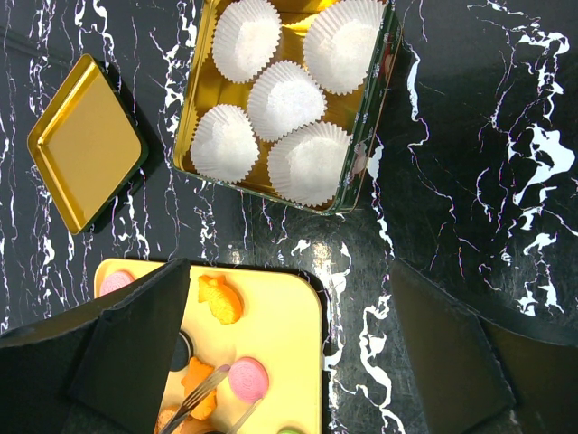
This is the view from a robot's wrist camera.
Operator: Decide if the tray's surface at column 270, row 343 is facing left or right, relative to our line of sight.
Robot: Left
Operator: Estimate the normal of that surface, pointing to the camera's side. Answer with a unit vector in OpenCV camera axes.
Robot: x=-0.44, y=0.03, z=-0.90
